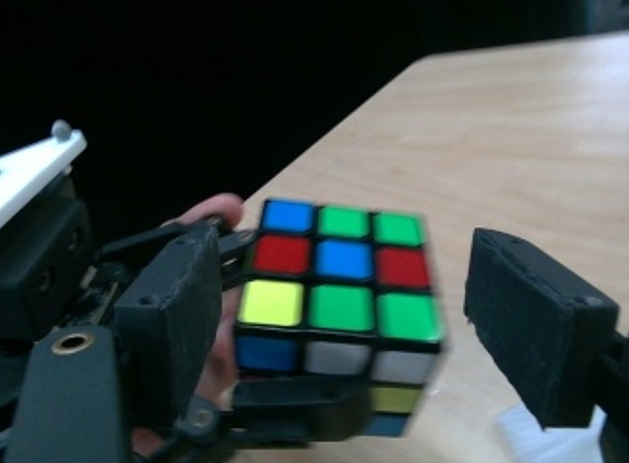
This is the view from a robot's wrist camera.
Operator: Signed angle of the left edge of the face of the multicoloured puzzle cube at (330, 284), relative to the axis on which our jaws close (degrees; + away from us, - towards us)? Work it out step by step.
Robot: Normal (right, down, forward): [0.07, -0.72, -0.69]
Line between the fingertips: [1.00, 0.01, 0.02]
Result: -3
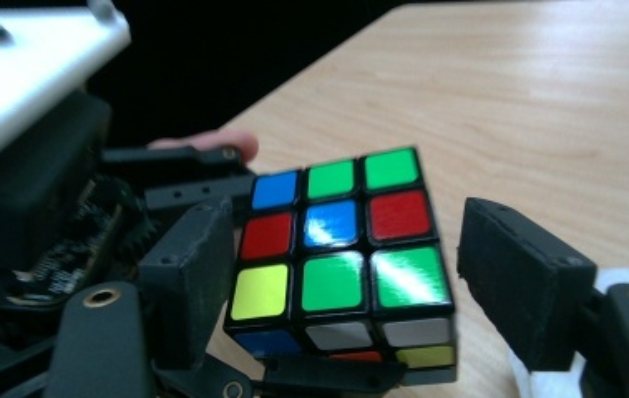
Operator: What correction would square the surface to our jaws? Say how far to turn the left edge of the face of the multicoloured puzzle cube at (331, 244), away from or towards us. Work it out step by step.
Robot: Normal (right, down, forward): [-0.23, -0.72, -0.66]
Line between the fingertips: [1.00, 0.01, 0.00]
Result: Turn it towards us by 14 degrees.
